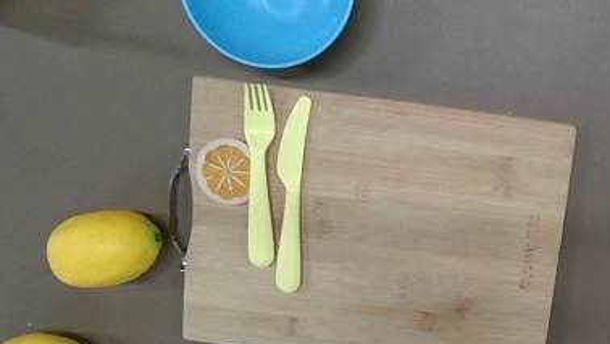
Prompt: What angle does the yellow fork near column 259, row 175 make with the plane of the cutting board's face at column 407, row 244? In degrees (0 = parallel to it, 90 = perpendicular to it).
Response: 0°

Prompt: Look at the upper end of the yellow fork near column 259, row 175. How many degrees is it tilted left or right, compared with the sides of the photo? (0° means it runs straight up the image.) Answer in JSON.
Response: {"direction": "none", "degrees": 0}

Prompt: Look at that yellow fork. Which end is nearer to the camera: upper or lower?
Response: upper

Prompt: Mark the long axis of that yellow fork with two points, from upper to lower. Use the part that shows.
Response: column 258, row 84 and column 260, row 266

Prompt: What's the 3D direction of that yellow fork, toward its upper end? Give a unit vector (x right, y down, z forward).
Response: [0.01, -0.99, -0.14]

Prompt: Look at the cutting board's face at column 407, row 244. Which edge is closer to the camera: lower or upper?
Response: upper

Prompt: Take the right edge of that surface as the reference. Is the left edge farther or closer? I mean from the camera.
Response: farther

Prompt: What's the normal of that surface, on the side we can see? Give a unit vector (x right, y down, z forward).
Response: [-0.29, 0.13, -0.95]

